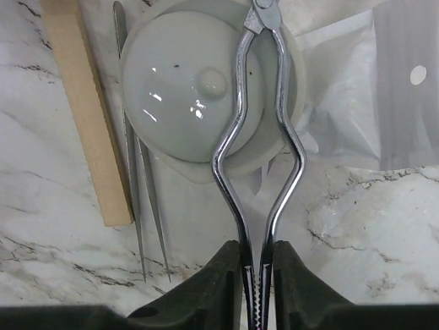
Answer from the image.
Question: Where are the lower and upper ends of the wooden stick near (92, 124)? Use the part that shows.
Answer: (122, 225) and (56, 0)

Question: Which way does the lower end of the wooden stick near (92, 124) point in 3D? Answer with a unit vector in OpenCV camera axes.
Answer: [0.16, 0.97, 0.20]

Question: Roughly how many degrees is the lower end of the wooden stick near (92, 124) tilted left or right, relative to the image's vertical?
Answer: 16° right

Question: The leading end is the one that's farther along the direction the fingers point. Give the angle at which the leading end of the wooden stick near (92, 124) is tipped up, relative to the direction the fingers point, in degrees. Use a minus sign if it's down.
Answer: 60

